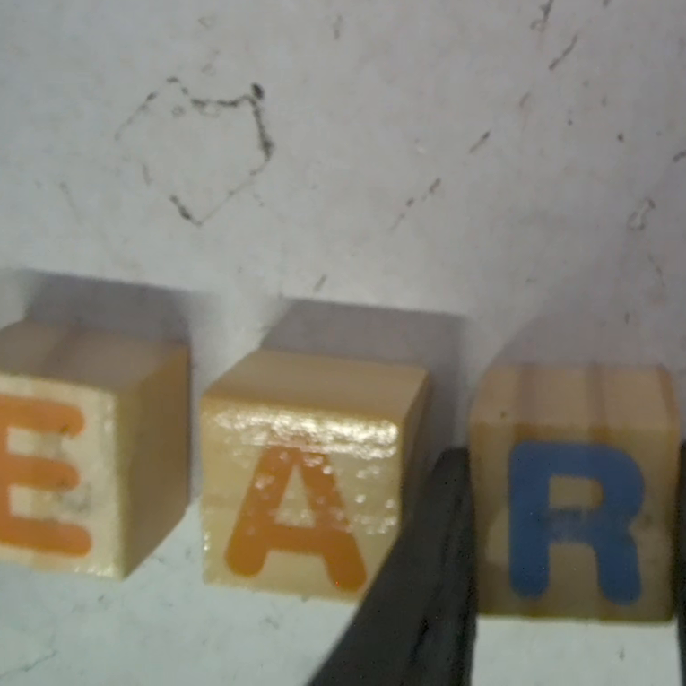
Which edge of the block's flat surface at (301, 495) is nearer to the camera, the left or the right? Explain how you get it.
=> Normal (right, down, forward): (-0.37, 0.44, -0.82)
Result: right
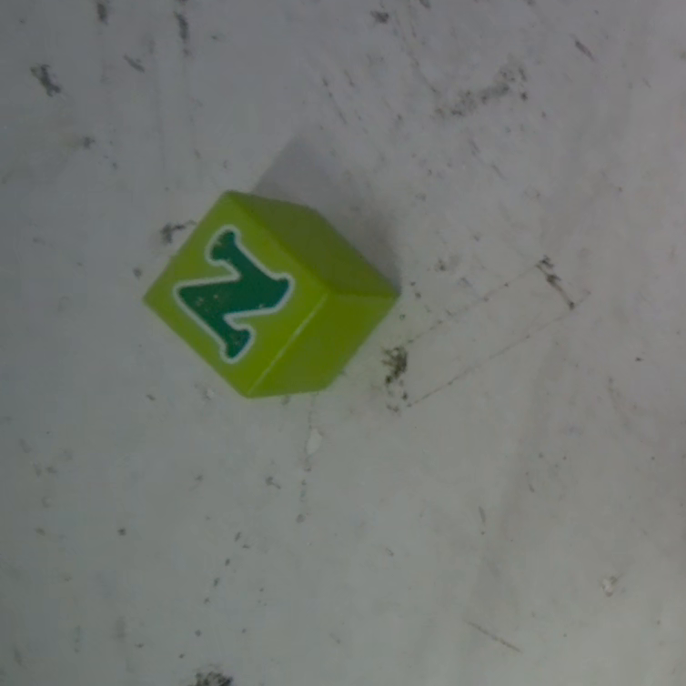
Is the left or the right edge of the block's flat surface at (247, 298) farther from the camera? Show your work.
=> Normal (right, down, forward): (-0.65, 0.02, -0.76)
Result: left
